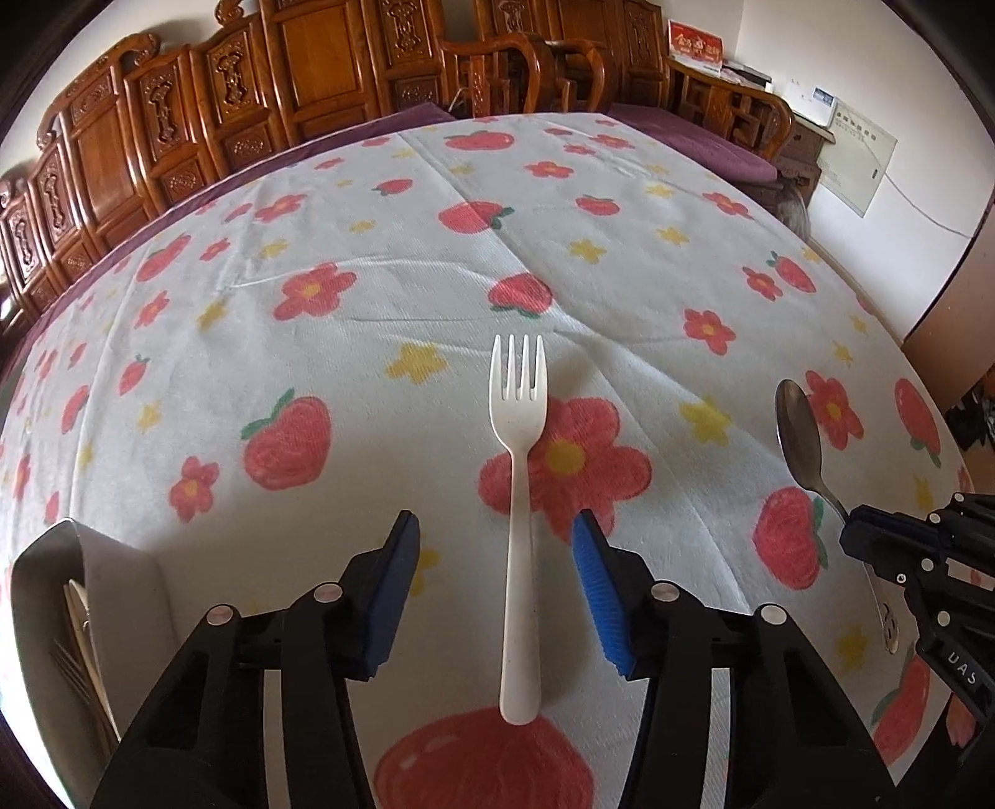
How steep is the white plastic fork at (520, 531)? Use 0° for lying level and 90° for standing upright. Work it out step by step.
Ends: lower (520, 725); upper (515, 334)
Axis, upper to lower (right, down, forward): x=0.00, y=0.86, z=-0.51
Up: x=0.00, y=-0.54, z=-0.84
Result: 2°
